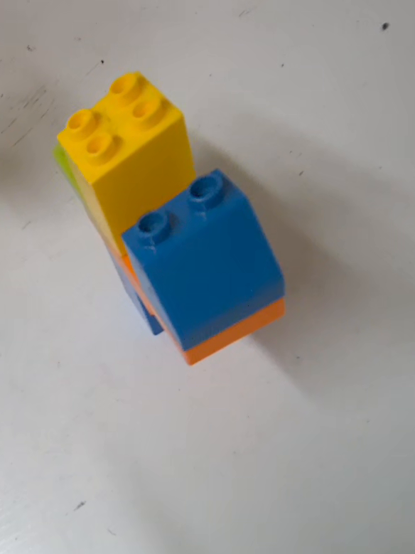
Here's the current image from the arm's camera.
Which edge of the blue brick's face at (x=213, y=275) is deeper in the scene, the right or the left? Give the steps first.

Normal (right, down, forward): [0.35, 0.06, -0.94]
Result: Right

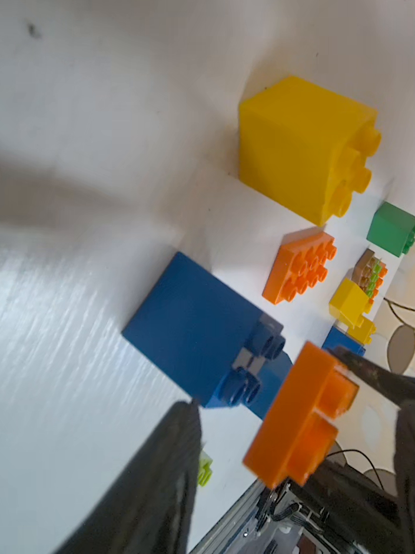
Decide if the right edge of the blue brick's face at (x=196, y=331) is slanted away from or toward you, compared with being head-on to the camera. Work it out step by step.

Normal (right, down, forward): [-0.30, -0.22, -0.93]
Result: Toward

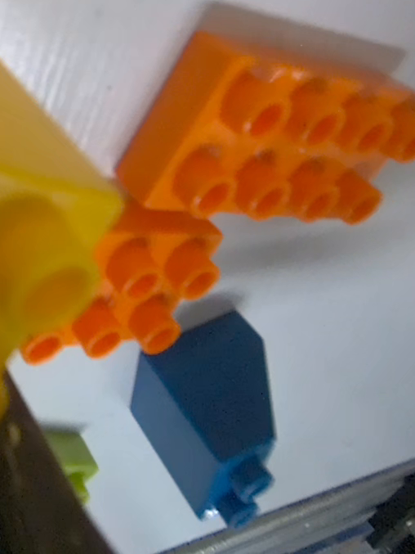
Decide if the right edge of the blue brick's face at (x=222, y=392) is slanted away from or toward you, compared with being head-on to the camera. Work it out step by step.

Normal (right, down, forward): [0.43, -0.38, -0.82]
Result: Away

